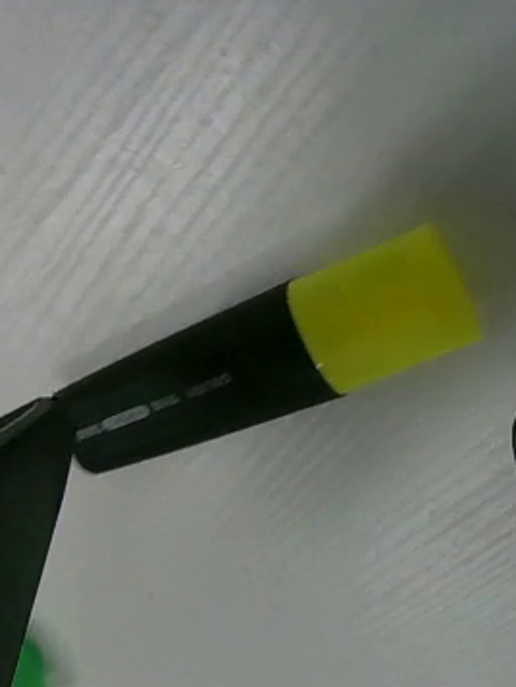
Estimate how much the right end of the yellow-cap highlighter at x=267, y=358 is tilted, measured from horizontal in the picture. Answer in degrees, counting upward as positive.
22
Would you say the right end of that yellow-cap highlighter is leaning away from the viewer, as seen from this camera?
No
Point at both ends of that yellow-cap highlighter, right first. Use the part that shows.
x=461, y=279 and x=69, y=437
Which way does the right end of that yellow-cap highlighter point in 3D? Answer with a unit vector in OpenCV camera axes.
(0.81, -0.34, -0.48)
